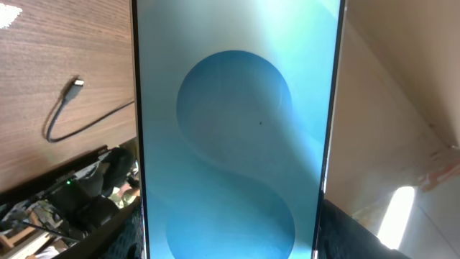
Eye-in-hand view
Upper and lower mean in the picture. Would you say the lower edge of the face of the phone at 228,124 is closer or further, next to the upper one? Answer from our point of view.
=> Further.
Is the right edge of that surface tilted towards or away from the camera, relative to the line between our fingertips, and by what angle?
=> 0 degrees.
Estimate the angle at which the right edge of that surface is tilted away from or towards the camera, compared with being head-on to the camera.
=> 0 degrees.
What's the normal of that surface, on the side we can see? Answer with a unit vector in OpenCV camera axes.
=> x=0.00, y=0.19, z=-0.98
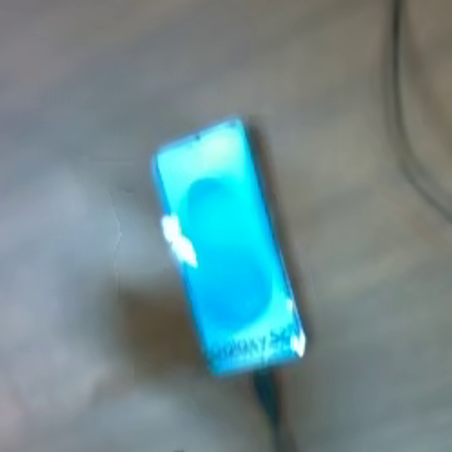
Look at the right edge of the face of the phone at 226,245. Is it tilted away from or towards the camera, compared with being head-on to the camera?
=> Towards.
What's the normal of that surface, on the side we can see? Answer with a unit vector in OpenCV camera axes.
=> x=-0.59, y=0.03, z=-0.80
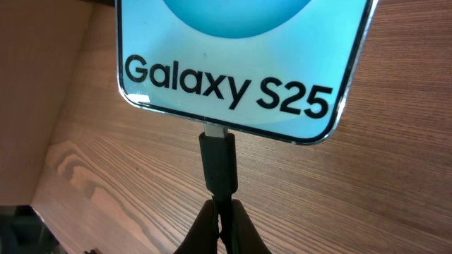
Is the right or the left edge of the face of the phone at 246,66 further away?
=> Left.
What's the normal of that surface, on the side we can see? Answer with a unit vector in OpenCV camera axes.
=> x=-0.26, y=0.24, z=-0.93
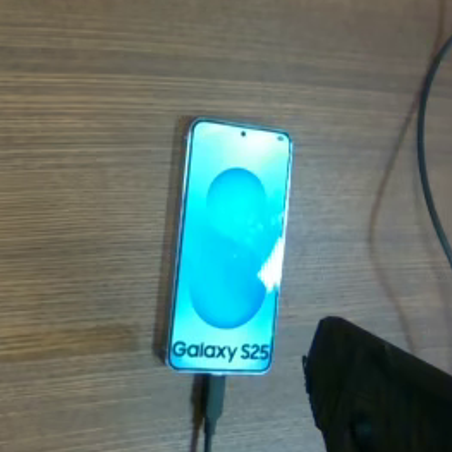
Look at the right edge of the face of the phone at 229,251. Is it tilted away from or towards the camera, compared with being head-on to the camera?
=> Away.
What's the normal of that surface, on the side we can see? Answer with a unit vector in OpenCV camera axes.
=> x=0.52, y=0.08, z=-0.85
